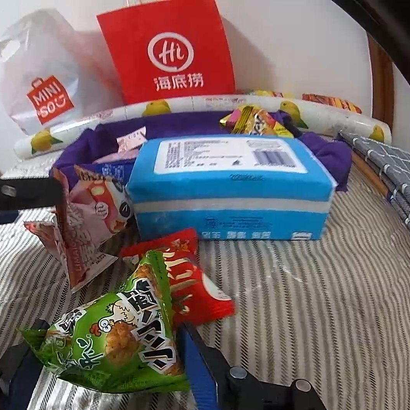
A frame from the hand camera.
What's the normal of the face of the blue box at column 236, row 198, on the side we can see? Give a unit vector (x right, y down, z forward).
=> [0.04, 0.52, -0.85]
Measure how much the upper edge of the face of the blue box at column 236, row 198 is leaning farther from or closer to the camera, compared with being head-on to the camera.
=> Closer by 30°.
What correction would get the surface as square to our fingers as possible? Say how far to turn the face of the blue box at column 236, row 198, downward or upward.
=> Turn it up by 33°.
